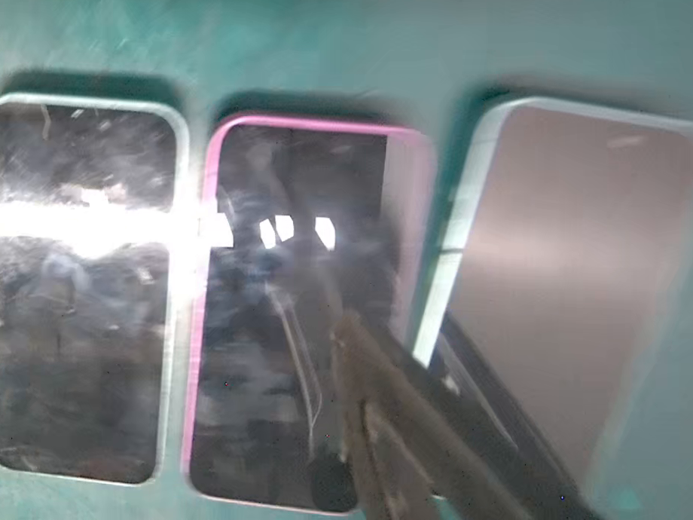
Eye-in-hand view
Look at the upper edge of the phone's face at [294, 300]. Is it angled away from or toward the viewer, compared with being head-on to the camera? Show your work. Normal (right, down, forward): (0.29, 0.50, -0.81)
Result: toward
